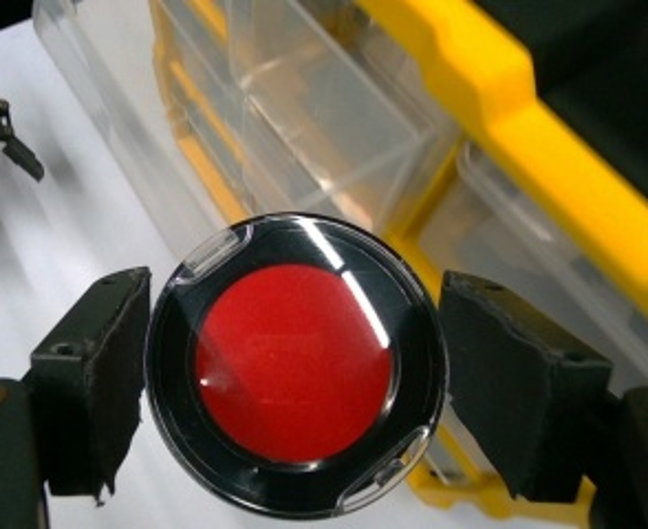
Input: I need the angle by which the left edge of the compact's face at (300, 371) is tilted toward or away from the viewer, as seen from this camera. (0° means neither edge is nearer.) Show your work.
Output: Normal (right, down, forward): x=0.16, y=-0.23, z=-0.96
Result: Toward the viewer by 7 degrees
